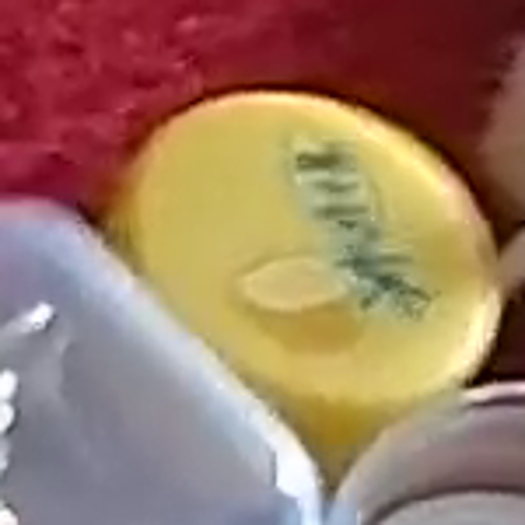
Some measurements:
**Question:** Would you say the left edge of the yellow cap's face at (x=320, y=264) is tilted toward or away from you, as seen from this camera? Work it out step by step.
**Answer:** Normal (right, down, forward): [0.34, -0.59, -0.73]
Result: Toward.

